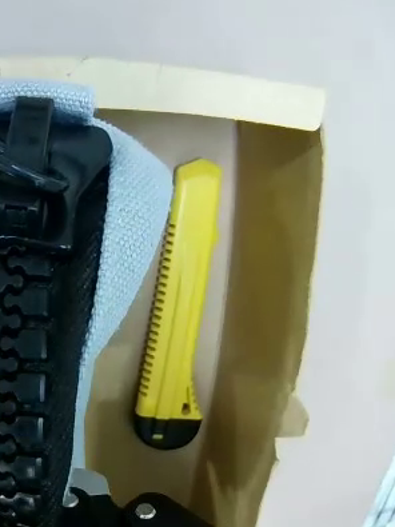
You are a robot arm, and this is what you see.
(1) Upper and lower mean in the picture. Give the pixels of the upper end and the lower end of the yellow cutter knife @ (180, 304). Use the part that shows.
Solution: (197, 158) and (151, 447)
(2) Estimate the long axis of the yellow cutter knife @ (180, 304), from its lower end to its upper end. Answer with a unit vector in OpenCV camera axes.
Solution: x=0.15, y=-0.99, z=-0.07
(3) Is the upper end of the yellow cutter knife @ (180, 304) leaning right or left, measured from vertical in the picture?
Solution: Right
